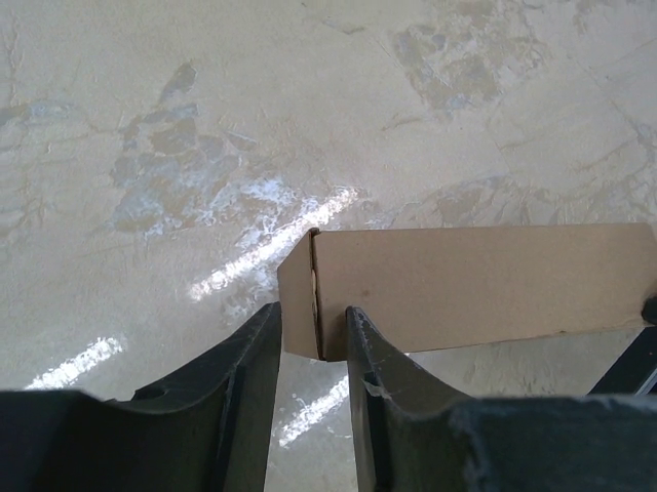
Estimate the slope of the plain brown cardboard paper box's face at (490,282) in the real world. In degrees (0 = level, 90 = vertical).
2 deg

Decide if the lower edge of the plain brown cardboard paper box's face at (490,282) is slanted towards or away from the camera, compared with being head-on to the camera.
Towards the camera

